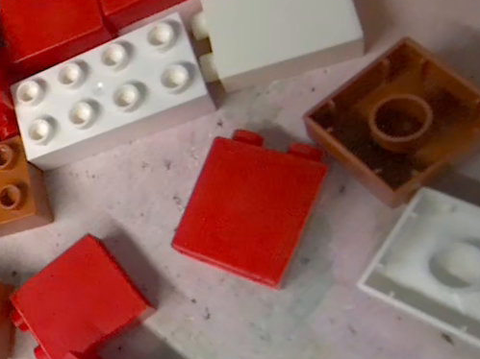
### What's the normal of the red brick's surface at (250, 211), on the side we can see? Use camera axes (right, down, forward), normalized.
(-0.07, -0.18, -0.98)

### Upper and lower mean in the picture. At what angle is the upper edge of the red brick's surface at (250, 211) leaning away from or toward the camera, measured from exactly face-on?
away from the camera by 8 degrees

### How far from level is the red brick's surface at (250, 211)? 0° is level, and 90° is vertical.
4 degrees

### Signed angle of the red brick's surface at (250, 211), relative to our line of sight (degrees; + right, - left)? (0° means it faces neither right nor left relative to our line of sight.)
-3

